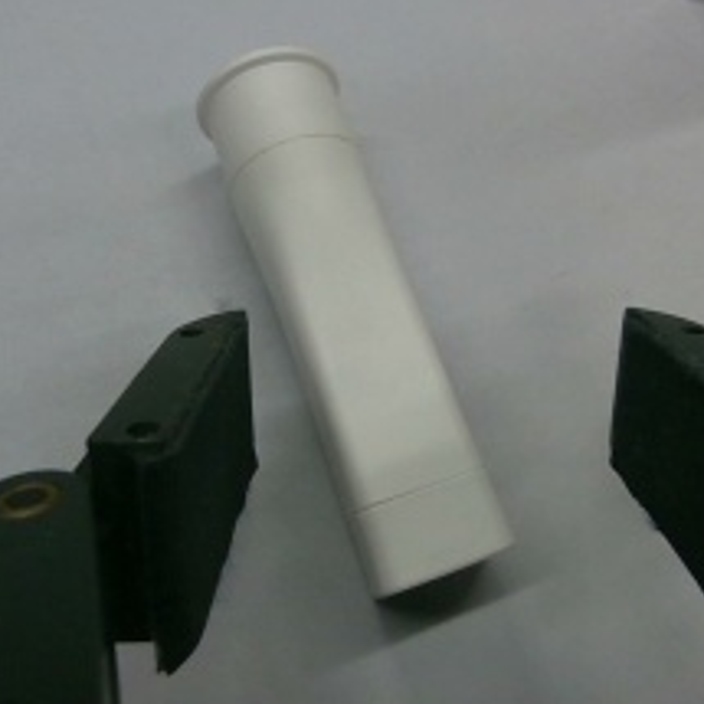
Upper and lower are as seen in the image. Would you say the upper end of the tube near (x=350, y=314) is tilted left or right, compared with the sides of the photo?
left
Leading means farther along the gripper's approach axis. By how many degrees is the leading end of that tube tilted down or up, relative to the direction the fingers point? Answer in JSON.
{"direction": "up", "degrees": 52}
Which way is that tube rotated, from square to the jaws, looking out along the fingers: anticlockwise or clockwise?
anticlockwise
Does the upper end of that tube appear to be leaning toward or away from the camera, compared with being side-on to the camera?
away
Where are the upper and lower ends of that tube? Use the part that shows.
(x=257, y=50) and (x=443, y=576)
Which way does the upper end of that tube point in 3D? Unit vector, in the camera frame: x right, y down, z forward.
[-0.31, -0.90, 0.30]
